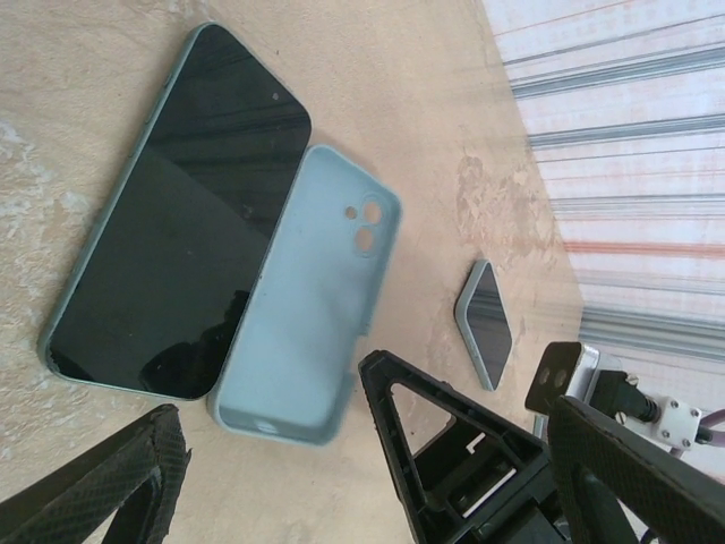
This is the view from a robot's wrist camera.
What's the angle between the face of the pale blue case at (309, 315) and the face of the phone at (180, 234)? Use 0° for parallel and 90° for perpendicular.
1 degree
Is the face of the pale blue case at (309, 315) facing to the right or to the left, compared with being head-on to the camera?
right
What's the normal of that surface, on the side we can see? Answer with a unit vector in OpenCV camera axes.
x=0.81, y=0.09, z=-0.59
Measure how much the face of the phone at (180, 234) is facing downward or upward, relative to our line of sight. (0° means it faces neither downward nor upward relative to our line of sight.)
3 degrees down
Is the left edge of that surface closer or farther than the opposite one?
closer
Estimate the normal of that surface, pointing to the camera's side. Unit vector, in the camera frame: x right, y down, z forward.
x=0.80, y=0.10, z=-0.60
